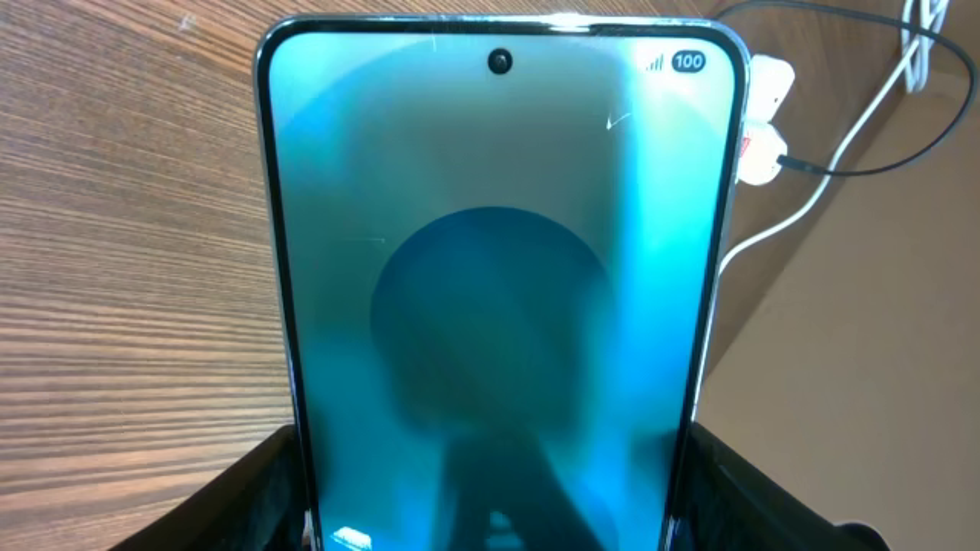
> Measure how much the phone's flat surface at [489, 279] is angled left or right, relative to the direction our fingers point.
0°
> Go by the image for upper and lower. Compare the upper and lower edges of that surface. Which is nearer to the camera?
The upper edge
